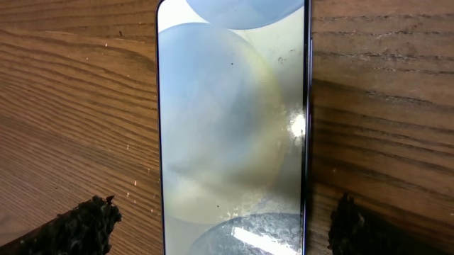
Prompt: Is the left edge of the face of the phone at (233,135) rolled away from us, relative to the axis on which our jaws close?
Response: Yes.

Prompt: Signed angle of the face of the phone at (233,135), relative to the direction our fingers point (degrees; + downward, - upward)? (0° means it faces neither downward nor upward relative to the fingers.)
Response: -18

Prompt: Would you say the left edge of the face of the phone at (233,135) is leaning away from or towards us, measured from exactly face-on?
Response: Away from us.

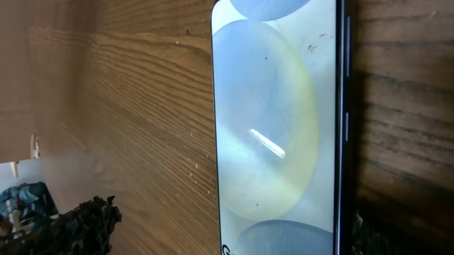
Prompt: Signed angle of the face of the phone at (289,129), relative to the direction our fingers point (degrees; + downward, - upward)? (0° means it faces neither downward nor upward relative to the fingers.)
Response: -14

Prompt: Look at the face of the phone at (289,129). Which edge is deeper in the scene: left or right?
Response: The left edge.

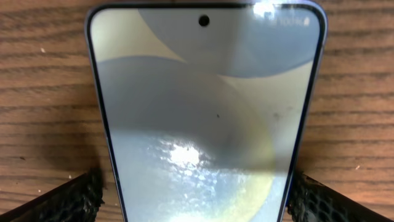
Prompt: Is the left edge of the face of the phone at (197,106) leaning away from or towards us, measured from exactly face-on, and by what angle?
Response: 0°.

